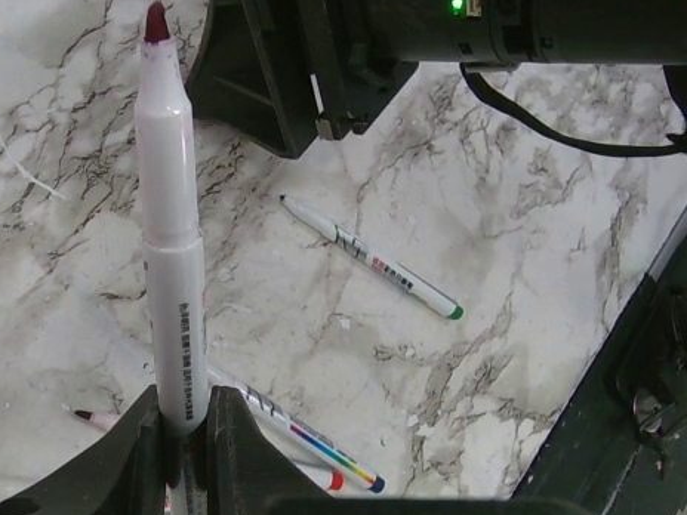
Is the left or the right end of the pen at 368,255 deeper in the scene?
Right
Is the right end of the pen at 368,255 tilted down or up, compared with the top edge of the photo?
Down
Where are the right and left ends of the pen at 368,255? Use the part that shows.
462,316 and 279,197
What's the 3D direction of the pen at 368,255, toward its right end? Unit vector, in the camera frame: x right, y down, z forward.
(0.76, 0.50, 0.43)
